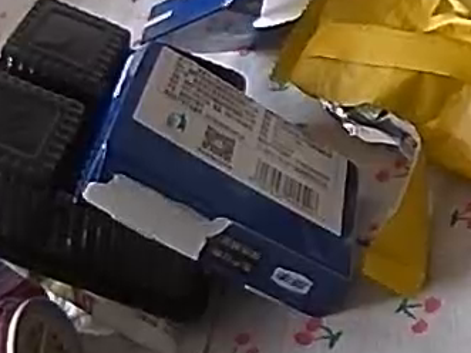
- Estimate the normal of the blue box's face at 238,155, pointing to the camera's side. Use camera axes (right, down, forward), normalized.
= x=0.46, y=-0.59, z=-0.66
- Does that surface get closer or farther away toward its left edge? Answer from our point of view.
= closer
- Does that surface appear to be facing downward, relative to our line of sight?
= nope
